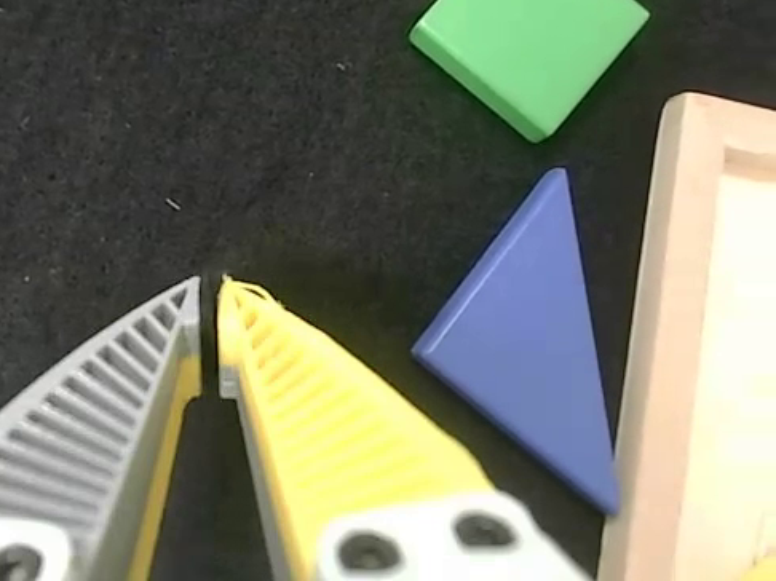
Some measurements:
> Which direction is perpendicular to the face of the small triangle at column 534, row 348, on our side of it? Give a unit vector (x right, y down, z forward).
[0.27, 0.00, -0.96]
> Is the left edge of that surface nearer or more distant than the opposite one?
Nearer.
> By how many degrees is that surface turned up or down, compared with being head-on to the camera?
Down by 4°.
